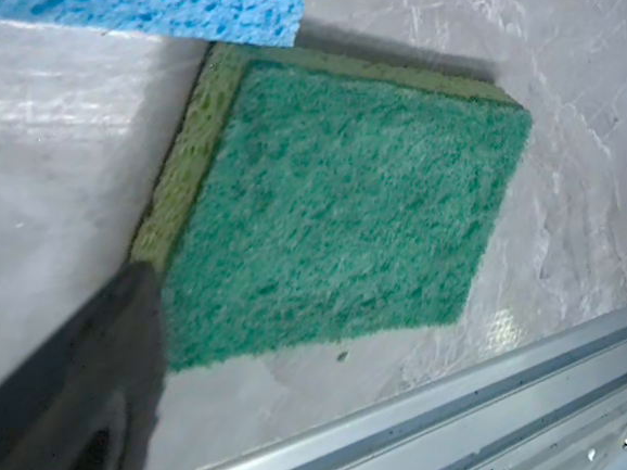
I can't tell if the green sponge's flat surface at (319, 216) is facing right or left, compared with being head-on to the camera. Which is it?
Right
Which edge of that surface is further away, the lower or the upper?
Lower
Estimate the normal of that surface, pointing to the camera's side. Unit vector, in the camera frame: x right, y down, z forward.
x=0.56, y=0.51, z=-0.65
